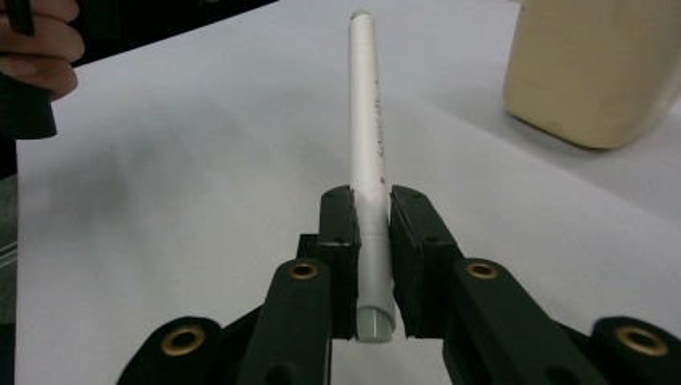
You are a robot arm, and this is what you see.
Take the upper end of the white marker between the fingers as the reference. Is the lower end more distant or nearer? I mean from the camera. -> Nearer.
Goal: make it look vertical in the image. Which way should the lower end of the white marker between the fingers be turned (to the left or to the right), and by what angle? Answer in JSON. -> {"turn": "left", "degrees": 3}
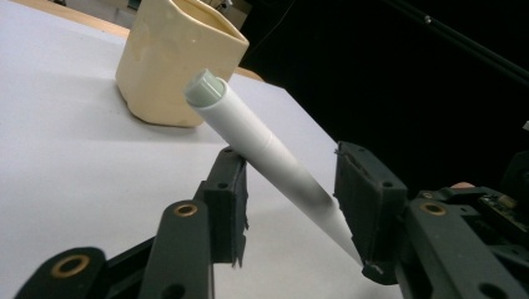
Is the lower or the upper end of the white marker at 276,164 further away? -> Lower.
